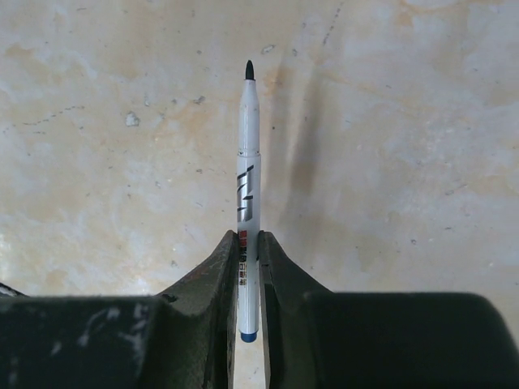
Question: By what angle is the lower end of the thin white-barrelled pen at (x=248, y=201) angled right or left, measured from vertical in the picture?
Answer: left by 1 degree

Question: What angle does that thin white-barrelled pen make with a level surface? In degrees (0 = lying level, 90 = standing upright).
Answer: 3 degrees

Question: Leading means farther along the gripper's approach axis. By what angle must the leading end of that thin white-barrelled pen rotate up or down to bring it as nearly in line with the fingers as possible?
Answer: turn it down by 54 degrees

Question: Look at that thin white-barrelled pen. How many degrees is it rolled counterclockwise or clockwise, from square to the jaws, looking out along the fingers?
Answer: 0 degrees

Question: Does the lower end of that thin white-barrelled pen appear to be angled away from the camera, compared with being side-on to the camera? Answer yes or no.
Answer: yes

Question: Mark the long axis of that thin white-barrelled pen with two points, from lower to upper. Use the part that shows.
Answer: (x=247, y=342) and (x=250, y=61)

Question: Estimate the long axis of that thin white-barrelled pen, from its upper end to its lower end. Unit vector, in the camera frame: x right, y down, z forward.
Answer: [-0.02, 0.97, 0.24]

